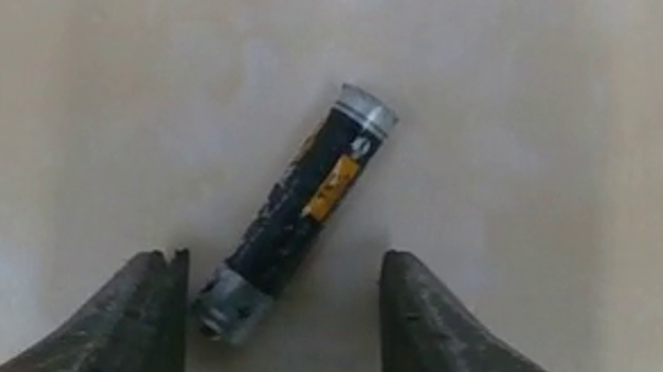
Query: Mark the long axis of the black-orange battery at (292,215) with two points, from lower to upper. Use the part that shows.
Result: (208,337) and (375,96)
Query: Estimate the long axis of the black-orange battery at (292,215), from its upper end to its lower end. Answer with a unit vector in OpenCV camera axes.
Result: (-0.57, 0.82, -0.02)
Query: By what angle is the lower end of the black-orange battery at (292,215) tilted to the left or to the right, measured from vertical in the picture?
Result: 35° left
